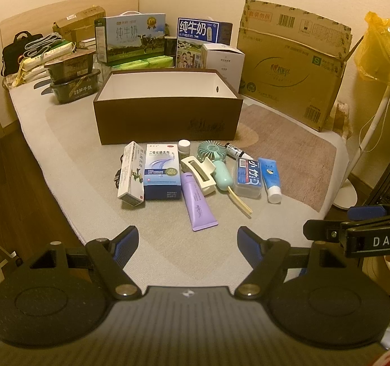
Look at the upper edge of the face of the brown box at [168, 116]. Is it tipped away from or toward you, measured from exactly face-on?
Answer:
Toward me.
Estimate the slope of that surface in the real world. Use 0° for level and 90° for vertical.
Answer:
89°.
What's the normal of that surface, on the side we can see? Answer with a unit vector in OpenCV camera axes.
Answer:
[0.17, 0.73, -0.67]
